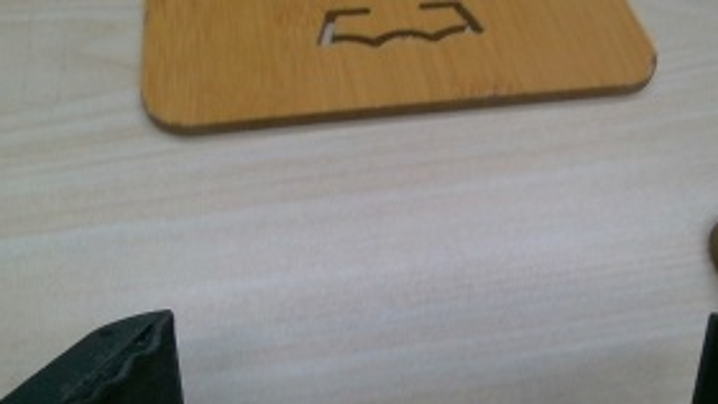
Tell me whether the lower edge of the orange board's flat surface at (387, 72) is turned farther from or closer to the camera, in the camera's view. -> closer to the camera
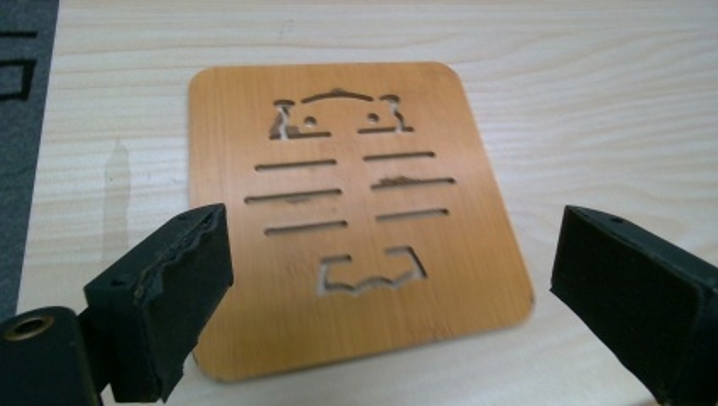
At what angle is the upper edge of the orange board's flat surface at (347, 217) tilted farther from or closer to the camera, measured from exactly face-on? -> farther from the camera by 21 degrees
